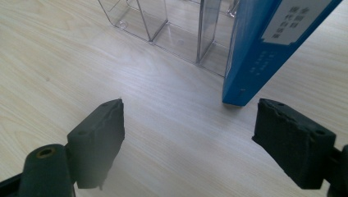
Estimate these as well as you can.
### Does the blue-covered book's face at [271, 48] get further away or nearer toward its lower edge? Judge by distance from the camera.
further away

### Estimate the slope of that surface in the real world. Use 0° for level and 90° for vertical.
89°

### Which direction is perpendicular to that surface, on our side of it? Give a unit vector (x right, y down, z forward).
x=-0.19, y=0.92, z=-0.33

